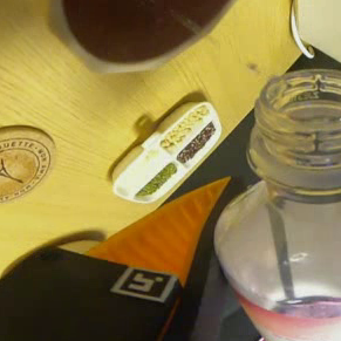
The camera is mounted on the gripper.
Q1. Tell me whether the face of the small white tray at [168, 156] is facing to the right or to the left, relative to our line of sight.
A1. To the right.

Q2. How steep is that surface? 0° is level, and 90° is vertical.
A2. 7°.

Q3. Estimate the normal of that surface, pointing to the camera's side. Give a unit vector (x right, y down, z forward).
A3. x=0.69, y=0.58, z=-0.43

